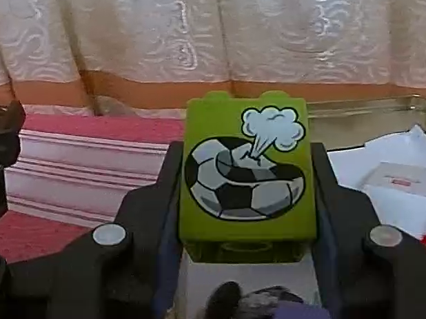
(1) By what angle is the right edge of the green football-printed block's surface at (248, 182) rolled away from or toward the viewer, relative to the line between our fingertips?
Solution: Toward by 1 deg.
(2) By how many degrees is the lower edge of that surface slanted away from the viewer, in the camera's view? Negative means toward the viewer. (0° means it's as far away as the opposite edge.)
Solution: -20
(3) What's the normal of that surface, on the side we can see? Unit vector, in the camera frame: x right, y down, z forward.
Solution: x=-0.08, y=-0.39, z=-0.92
